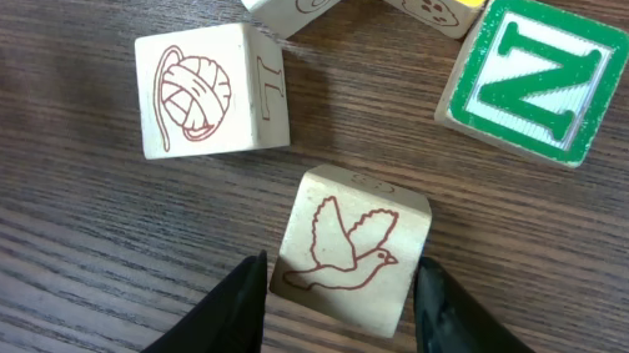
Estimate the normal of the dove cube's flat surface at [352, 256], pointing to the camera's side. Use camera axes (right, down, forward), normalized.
[-0.20, 0.14, -0.97]

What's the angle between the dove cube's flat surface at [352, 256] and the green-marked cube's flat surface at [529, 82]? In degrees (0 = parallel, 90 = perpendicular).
2°

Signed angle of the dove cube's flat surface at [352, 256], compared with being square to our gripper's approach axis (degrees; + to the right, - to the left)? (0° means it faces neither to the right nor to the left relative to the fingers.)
-8

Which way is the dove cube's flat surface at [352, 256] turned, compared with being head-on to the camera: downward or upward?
downward

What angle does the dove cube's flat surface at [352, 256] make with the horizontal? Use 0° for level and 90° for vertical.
2°

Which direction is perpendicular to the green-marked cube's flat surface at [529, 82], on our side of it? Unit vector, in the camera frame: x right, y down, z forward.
[-0.22, 0.11, -0.97]

